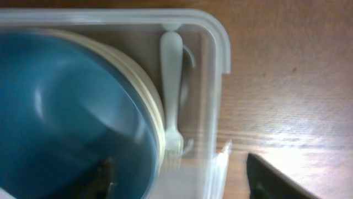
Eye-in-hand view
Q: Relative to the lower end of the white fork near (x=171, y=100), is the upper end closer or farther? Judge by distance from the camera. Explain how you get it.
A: Ends: upper (x=170, y=31); lower (x=173, y=168)
Axis, lower to upper (right, down, forward): [-0.02, -0.94, -0.33]
Result: Closer.
